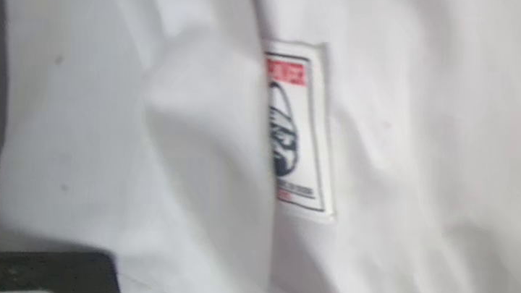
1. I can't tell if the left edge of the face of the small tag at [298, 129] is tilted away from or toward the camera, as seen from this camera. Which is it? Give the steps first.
Normal (right, down, forward): x=-0.82, y=0.27, z=-0.51
Result: Away.
